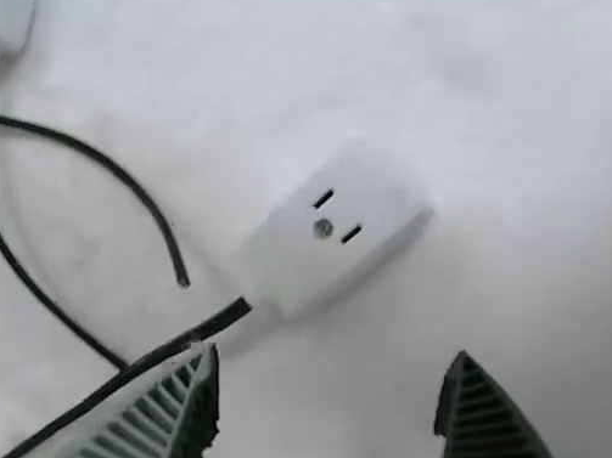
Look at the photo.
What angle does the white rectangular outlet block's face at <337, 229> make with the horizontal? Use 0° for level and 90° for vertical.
1°.
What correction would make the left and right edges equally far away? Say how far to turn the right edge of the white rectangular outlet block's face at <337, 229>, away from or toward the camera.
Turn it away from the camera by 7°.
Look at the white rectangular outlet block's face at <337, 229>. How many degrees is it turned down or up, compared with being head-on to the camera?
Down by 1°.
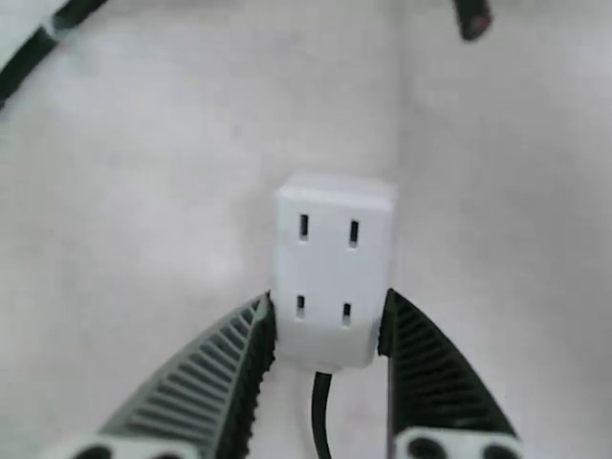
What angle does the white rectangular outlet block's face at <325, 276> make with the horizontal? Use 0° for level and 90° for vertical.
9°.
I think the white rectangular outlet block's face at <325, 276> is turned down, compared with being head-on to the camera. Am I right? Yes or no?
Yes.
